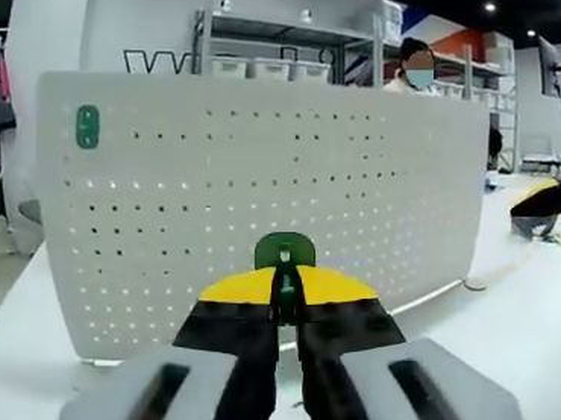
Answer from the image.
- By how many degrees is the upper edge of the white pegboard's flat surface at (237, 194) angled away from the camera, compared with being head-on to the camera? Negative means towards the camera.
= -14
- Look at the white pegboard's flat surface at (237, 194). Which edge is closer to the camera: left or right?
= The left edge.
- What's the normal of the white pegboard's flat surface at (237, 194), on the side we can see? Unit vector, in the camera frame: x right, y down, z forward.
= x=0.38, y=0.28, z=-0.88
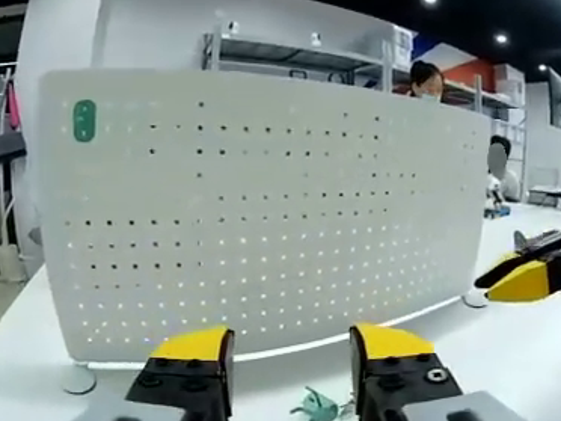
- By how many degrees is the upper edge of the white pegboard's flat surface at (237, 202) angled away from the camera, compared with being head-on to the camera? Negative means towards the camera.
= -11
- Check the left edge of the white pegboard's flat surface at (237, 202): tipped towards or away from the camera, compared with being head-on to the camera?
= Towards the camera.
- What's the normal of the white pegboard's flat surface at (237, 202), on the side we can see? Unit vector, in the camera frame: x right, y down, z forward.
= x=0.35, y=0.21, z=-0.91
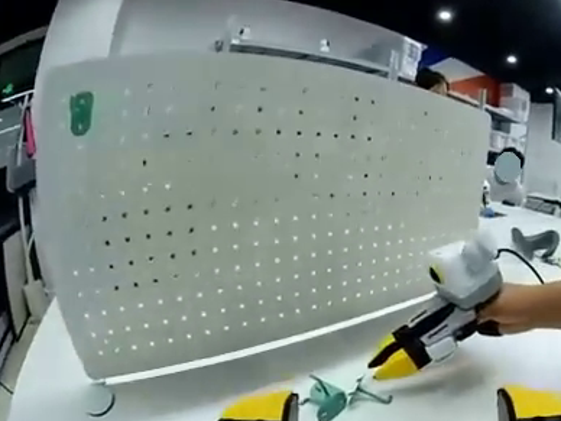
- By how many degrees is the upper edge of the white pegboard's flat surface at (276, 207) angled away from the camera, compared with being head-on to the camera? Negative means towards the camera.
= -11
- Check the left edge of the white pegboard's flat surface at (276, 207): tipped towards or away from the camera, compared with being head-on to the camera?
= Towards the camera.
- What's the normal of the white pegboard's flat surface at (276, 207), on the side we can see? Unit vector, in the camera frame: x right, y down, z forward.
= x=0.34, y=0.18, z=-0.92
